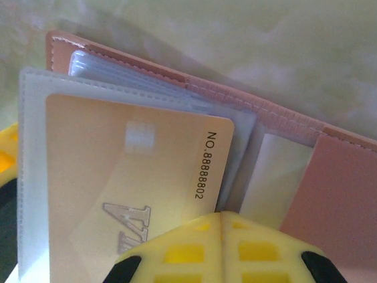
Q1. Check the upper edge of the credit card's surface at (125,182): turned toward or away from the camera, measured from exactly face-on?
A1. Toward.

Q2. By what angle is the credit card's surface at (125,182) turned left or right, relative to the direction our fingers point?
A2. 4 degrees right.

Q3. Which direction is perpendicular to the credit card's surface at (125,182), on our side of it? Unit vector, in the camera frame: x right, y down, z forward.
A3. (-0.04, 0.38, -0.92)

